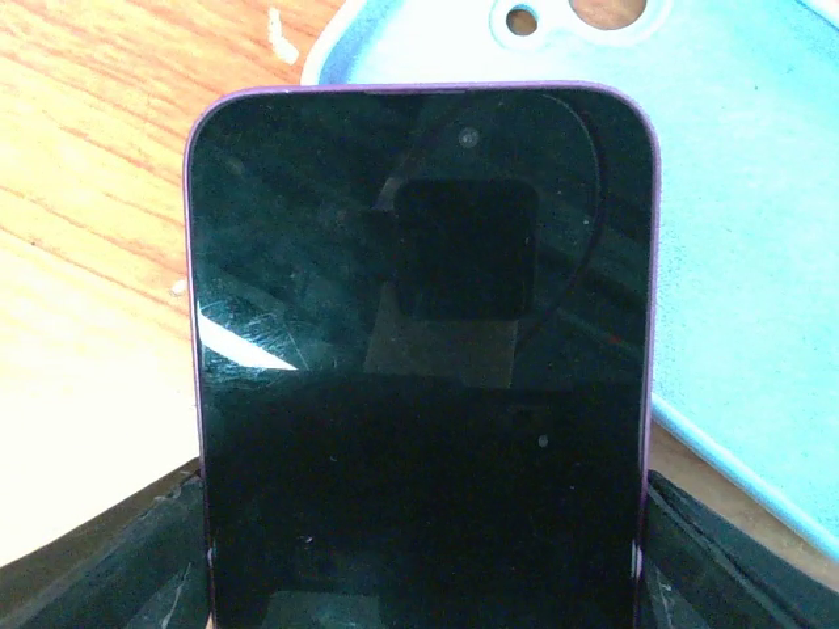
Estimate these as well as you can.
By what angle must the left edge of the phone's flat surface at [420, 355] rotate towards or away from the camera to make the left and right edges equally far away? Turn it 3° towards the camera
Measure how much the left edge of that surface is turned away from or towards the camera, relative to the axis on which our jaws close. 2° away
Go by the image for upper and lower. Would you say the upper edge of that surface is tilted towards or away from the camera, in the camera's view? Towards
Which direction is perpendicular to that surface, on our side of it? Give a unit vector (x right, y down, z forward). (-0.05, 0.10, -0.99)
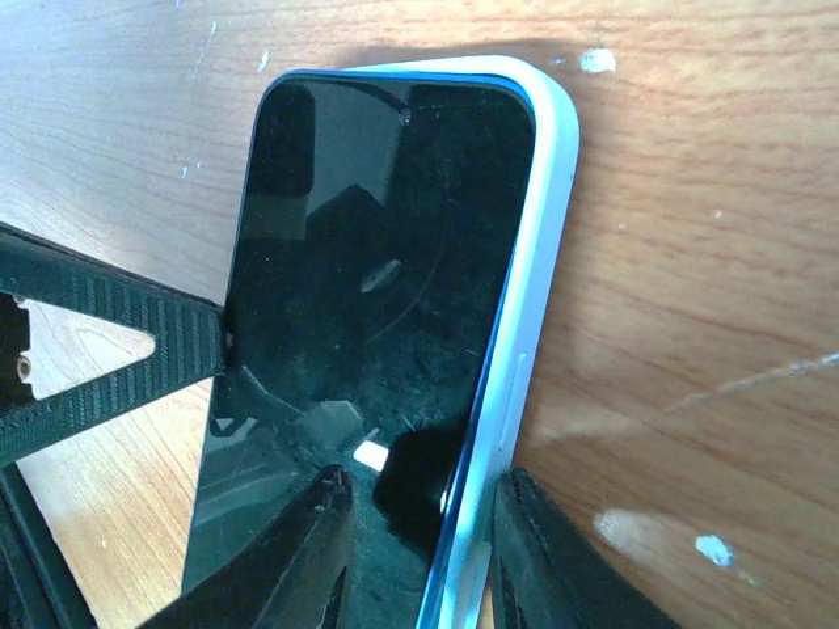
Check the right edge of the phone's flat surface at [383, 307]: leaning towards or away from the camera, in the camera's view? Towards
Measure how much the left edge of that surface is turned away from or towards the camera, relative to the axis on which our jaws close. 35° away
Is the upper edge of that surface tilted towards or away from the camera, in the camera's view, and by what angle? 1° away
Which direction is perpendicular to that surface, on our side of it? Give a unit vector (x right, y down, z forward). (-0.60, 0.00, -0.80)
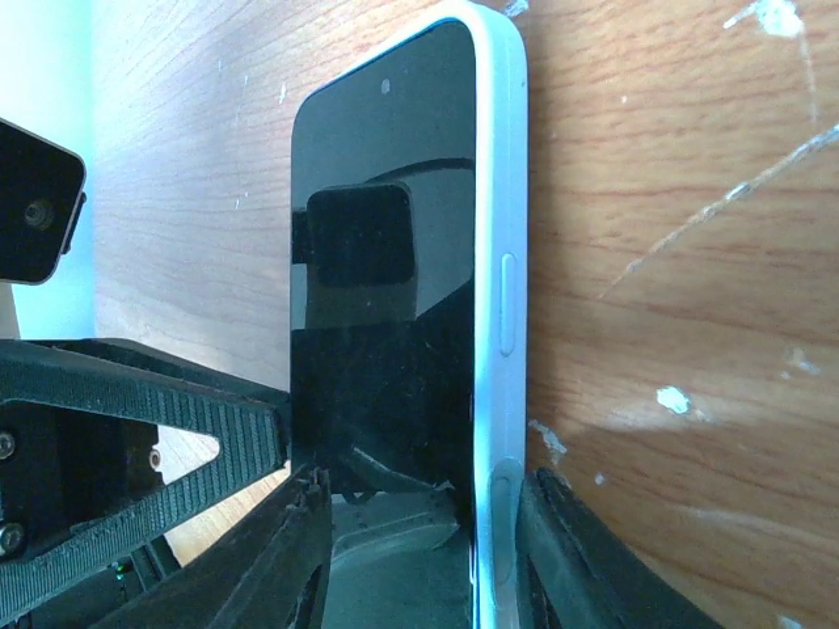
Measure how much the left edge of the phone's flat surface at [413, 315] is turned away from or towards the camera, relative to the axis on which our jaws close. 47° away
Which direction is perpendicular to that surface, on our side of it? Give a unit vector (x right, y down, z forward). (-0.75, 0.01, -0.66)
